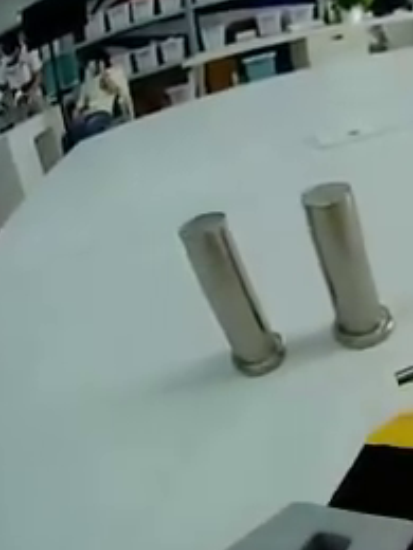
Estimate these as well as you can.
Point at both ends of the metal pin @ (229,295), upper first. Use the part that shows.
(198,216) and (266,372)
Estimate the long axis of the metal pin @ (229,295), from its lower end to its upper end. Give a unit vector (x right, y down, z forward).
[-0.36, -0.82, -0.44]
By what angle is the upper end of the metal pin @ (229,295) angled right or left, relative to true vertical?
0 degrees.
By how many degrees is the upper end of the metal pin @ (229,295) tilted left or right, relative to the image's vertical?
24 degrees left.
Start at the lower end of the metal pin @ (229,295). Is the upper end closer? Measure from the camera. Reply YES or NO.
YES
